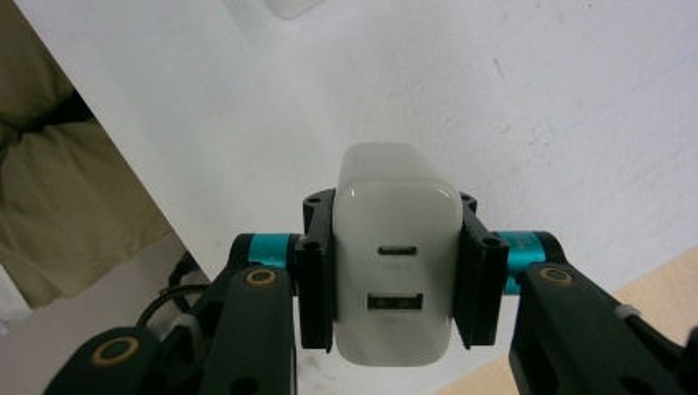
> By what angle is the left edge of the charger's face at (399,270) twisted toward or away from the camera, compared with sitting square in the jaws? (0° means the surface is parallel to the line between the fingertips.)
0°
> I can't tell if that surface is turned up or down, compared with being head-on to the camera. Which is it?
down
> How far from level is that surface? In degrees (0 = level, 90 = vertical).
9°
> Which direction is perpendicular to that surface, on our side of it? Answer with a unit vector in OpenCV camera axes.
[0.00, 0.30, -0.96]
